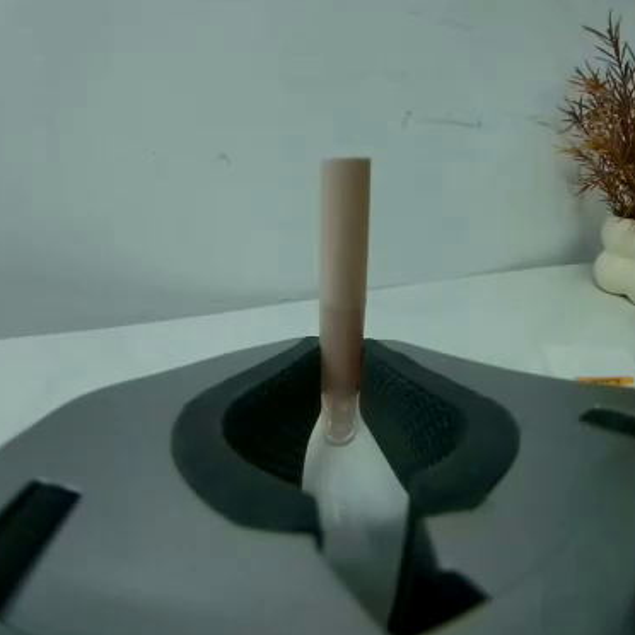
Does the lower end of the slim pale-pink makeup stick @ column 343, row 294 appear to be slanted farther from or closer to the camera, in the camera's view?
farther
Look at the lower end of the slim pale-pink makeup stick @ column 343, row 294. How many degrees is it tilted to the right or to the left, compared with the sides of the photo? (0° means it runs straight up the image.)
1 deg left
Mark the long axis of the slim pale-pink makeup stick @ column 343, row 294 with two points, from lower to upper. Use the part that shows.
column 339, row 443 and column 346, row 159
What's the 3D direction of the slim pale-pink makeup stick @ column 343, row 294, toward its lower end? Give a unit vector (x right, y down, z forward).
x=0.01, y=0.85, z=0.53
